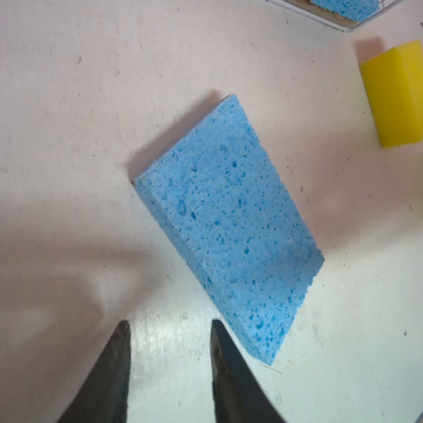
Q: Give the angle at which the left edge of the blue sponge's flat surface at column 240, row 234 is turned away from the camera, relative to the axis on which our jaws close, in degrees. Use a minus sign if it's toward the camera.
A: -28
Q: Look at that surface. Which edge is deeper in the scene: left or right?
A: the right edge
